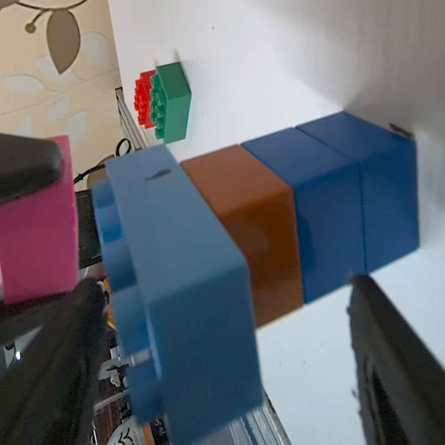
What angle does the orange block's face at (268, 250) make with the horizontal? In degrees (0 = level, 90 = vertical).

90 deg

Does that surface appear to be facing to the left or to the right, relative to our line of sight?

to the right

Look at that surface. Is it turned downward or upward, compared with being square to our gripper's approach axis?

upward

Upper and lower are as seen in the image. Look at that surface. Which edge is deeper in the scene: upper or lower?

the lower edge

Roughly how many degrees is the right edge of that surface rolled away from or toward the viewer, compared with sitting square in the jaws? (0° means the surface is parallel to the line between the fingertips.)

24 deg away from the viewer

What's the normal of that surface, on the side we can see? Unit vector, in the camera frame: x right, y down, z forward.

[0.41, 0.43, -0.80]

